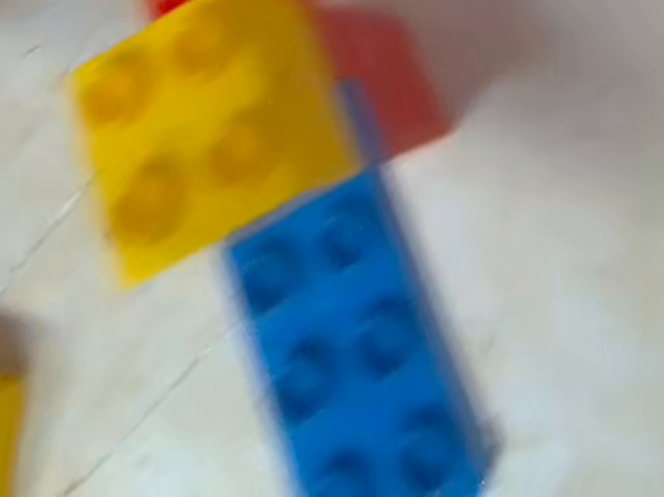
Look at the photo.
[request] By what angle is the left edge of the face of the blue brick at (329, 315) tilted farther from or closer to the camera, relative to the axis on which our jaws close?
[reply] 13 degrees farther from the camera
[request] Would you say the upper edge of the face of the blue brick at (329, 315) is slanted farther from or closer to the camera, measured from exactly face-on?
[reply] Closer to the camera
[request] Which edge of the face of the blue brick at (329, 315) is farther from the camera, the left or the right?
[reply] The left edge
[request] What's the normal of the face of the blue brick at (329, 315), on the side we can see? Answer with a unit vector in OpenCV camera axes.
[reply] [-0.24, 0.20, -0.95]
